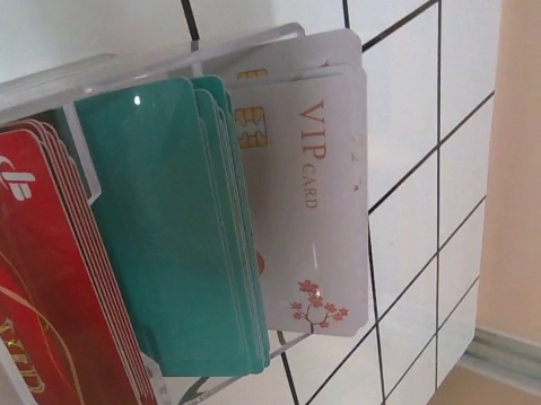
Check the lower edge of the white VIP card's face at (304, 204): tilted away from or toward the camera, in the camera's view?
away from the camera
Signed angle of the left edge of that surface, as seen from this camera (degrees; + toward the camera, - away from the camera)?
-10
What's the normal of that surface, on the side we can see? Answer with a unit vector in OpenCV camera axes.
x=-0.23, y=0.41, z=-0.88
